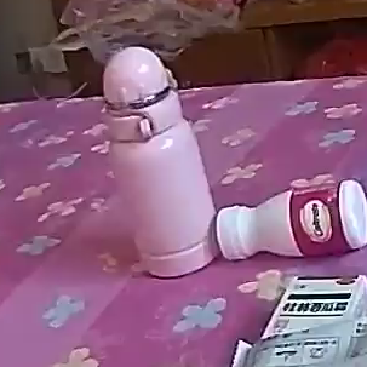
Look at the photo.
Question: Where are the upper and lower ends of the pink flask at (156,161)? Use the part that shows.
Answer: (132,46) and (185,274)

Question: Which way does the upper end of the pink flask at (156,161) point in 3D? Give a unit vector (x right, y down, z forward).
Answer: [-0.23, -0.93, -0.28]

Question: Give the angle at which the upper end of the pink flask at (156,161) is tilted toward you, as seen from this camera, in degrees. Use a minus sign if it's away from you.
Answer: 15

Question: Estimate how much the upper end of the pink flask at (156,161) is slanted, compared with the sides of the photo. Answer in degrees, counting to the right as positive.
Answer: -13

